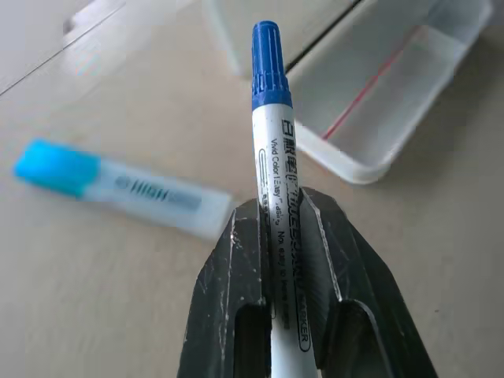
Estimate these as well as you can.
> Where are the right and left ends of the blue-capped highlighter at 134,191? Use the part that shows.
228,221 and 20,154
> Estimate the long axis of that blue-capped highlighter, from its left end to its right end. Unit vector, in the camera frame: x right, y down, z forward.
(0.95, 0.30, -0.01)
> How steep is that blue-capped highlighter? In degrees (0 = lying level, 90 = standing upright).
1 deg
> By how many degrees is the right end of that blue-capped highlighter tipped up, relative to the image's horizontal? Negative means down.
-18
